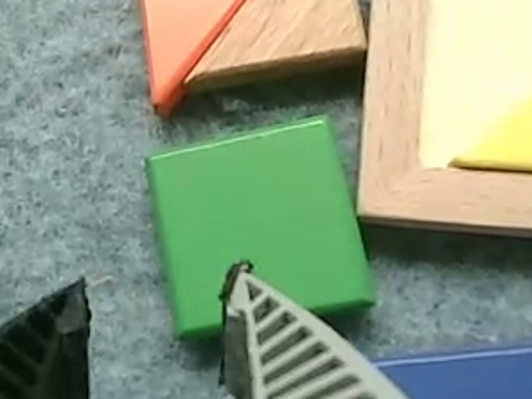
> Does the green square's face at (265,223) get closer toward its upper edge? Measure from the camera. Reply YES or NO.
NO
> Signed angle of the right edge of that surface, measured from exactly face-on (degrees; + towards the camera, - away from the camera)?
3
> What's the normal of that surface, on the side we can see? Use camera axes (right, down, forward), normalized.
[-0.05, -0.23, -0.97]
